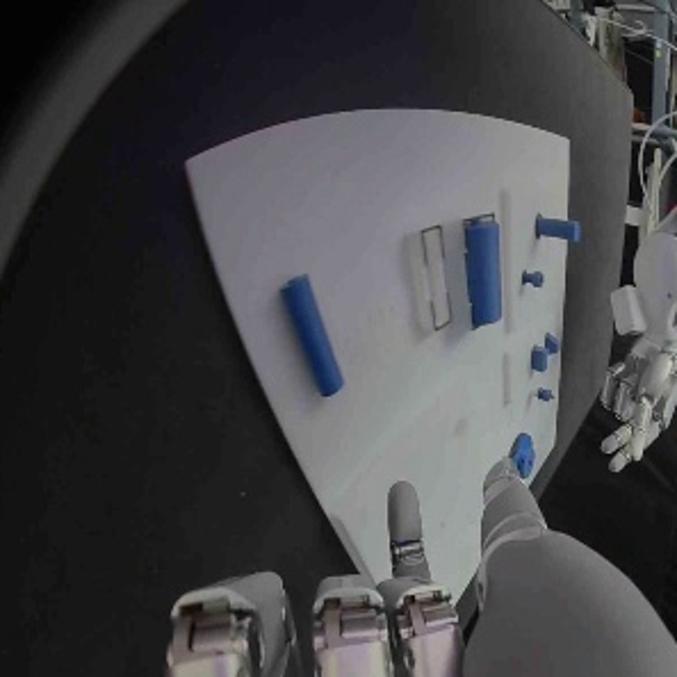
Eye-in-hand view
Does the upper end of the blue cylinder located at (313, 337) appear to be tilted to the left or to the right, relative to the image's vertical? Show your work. Ends: upper (293, 279); lower (334, 393)
Result: To the left
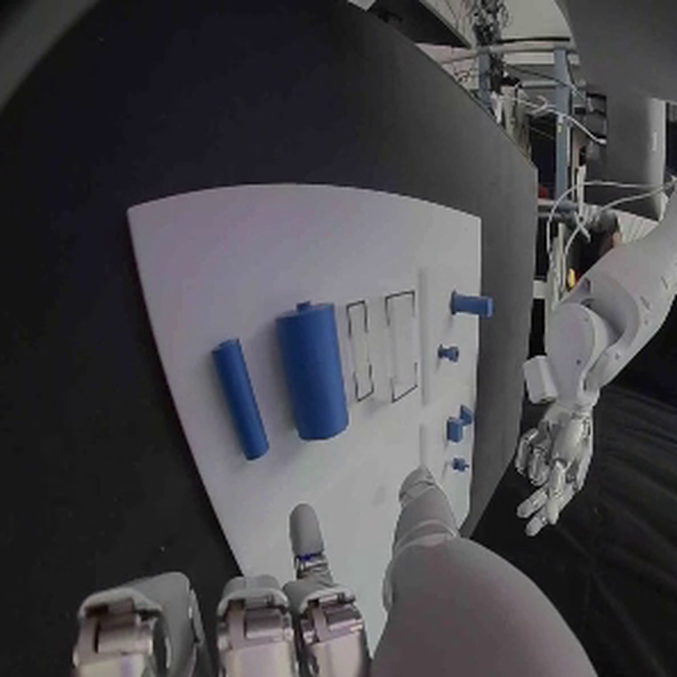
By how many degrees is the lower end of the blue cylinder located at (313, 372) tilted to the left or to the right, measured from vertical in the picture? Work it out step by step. Ends: lower (324, 439); upper (304, 303)
Result: 9° to the right
